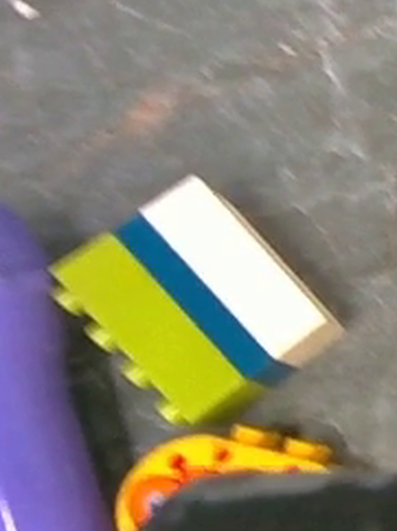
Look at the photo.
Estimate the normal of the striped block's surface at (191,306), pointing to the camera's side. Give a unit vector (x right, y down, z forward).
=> x=-0.30, y=-0.20, z=-0.93
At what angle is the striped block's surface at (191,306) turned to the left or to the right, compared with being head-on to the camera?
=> Left by 18°
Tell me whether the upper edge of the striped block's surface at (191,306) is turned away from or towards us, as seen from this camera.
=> Away
